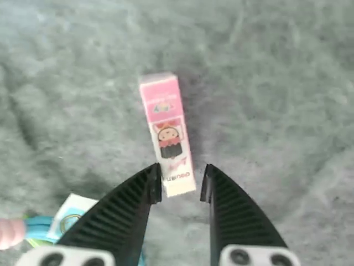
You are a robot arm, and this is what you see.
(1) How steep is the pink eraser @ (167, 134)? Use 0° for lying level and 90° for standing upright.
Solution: 6 degrees.
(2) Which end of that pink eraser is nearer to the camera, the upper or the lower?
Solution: The upper end.
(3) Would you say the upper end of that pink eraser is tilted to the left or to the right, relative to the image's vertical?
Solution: To the left.
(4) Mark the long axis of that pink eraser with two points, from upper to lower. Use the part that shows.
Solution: (151, 74) and (183, 193)
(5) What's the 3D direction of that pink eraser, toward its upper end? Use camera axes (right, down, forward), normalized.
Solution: x=-0.22, y=-0.86, z=-0.45
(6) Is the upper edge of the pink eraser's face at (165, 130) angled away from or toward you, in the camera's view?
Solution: Toward me.
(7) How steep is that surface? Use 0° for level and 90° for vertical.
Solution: 11 degrees.
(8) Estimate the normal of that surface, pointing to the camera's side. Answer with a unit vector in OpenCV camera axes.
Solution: x=0.12, y=0.44, z=-0.89
